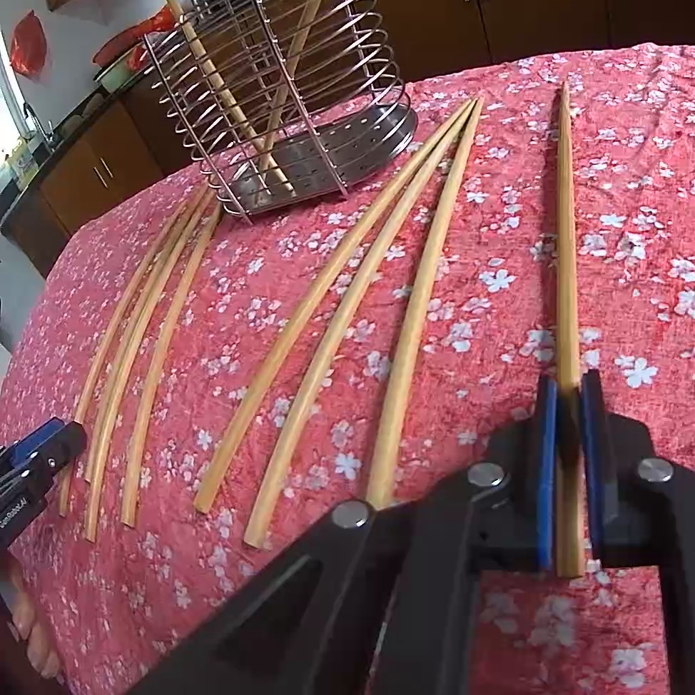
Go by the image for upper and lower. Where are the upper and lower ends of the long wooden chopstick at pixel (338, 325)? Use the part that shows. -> (462, 119) and (252, 546)
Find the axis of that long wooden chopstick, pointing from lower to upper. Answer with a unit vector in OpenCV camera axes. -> [0.42, -0.85, 0.31]
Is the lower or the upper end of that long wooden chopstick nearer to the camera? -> the lower end
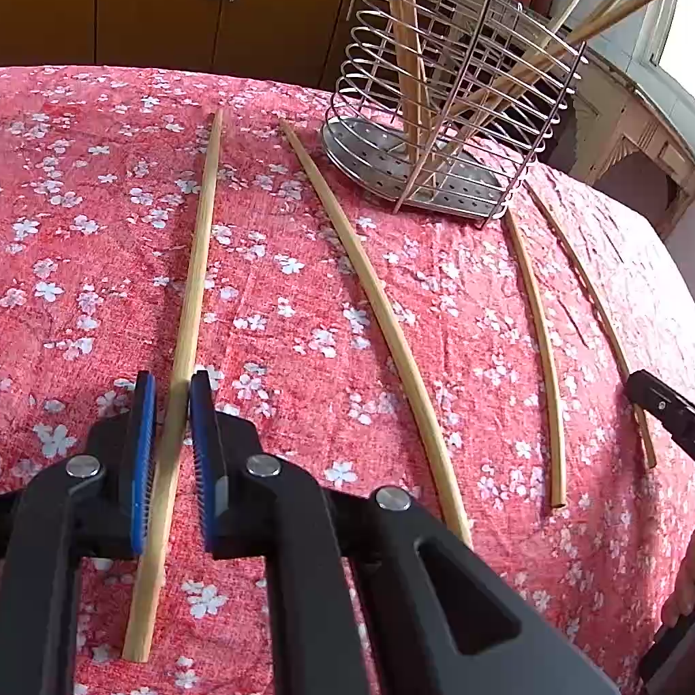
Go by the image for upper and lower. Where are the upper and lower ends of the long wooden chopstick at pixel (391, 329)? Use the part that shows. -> (282, 120) and (462, 550)
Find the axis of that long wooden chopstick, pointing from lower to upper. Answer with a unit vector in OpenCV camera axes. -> [-0.33, -0.86, 0.39]
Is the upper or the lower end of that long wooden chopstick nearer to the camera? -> the lower end
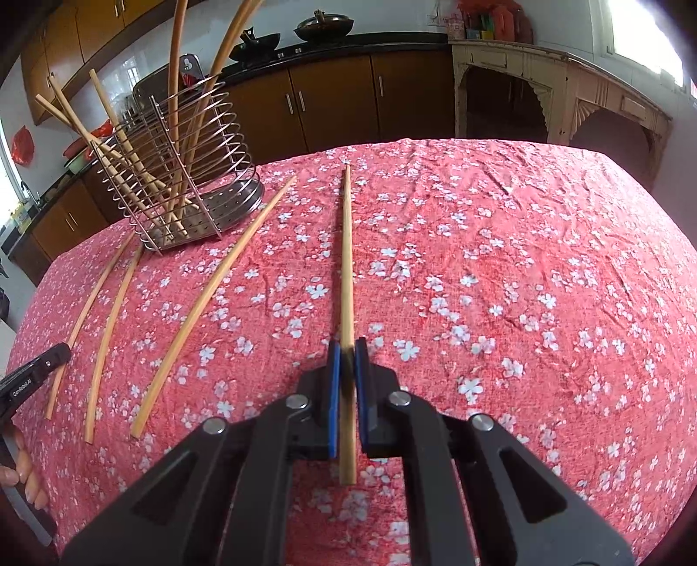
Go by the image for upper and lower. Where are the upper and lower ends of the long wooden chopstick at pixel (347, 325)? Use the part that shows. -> (346, 163) and (347, 484)
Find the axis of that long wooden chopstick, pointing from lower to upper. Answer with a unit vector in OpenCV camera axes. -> [-0.01, -0.76, 0.65]
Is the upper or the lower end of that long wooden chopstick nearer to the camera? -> the lower end
